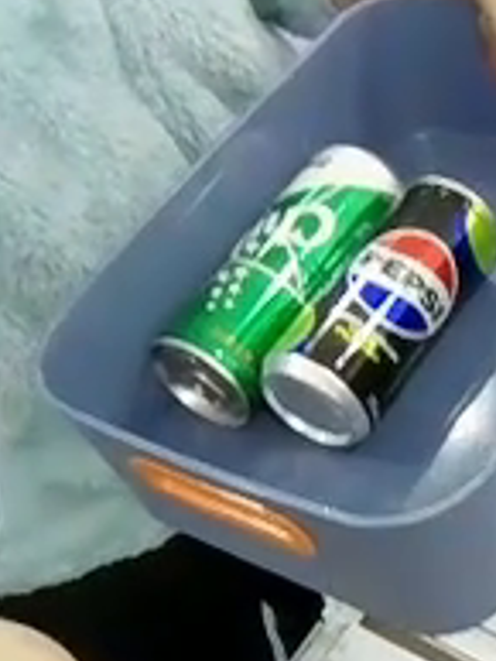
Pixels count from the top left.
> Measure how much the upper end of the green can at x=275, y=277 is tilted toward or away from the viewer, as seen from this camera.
25° away from the viewer.
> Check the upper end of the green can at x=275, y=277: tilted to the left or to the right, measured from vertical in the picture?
To the right.
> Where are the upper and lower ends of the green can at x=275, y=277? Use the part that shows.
x=375, y=154 and x=179, y=402
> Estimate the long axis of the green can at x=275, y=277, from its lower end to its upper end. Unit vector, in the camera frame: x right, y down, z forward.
[0.56, -0.74, 0.38]
